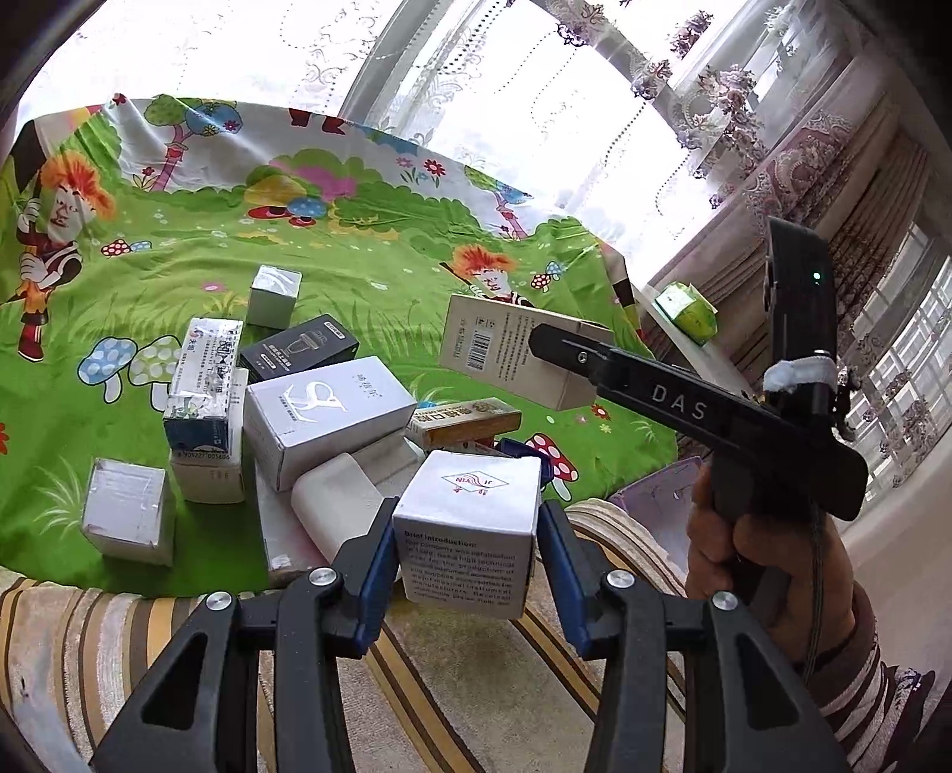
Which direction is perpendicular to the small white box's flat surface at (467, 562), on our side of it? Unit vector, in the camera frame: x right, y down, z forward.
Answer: (-0.16, 0.32, -0.93)
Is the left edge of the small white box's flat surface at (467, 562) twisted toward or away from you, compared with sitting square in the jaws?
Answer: Away.
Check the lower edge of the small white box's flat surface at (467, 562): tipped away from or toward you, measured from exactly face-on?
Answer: Away.
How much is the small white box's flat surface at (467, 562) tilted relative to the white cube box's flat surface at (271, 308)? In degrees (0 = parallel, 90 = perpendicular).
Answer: 35°.
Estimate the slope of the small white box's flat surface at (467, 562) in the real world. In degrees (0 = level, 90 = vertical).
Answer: 76°.
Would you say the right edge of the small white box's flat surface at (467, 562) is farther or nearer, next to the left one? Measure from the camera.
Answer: Nearer.
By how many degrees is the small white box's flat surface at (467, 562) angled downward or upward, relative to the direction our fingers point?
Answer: Down by 8°.
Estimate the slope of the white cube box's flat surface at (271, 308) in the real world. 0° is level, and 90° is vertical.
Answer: 85°.
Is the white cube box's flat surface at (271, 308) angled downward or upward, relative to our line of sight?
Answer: Down.
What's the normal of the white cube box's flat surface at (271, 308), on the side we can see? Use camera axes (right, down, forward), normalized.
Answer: (0.27, 0.67, -0.69)
